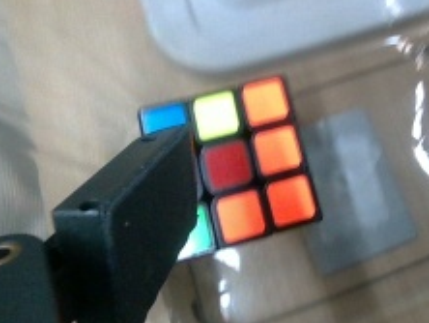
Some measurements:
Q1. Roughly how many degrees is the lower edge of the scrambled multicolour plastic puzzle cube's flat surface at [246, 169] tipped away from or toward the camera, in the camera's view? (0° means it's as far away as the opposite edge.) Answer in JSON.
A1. {"direction": "toward", "degrees": 6}

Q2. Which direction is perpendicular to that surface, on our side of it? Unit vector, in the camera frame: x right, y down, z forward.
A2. x=-0.15, y=-0.11, z=-0.98

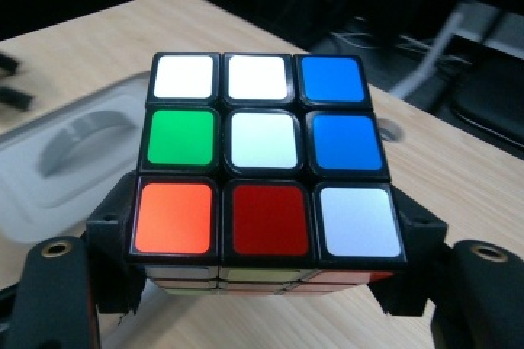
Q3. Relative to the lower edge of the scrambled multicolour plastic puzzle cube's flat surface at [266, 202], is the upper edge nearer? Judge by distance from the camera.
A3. no

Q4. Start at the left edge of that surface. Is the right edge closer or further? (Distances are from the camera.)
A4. further

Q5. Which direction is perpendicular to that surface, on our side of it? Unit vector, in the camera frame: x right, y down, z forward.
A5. x=0.13, y=-0.42, z=-0.90

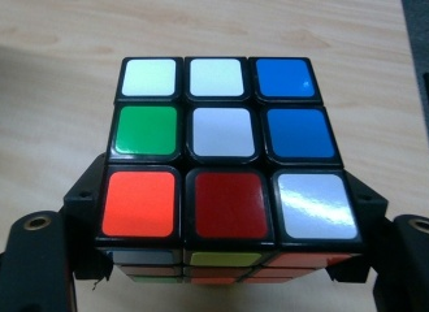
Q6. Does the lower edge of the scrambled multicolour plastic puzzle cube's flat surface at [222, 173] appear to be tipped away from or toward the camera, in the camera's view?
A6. toward

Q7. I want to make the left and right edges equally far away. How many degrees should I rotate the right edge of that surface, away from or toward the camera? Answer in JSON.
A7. {"turn": "toward", "degrees": 6}

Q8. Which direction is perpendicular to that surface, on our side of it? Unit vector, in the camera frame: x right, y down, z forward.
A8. x=0.06, y=-0.51, z=-0.86

